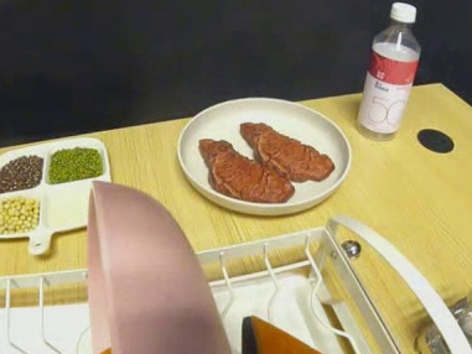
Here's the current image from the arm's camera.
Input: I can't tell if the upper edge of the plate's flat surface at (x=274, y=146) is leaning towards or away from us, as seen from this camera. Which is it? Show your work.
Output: Normal (right, down, forward): [0.02, -0.69, -0.73]
Result: Away.
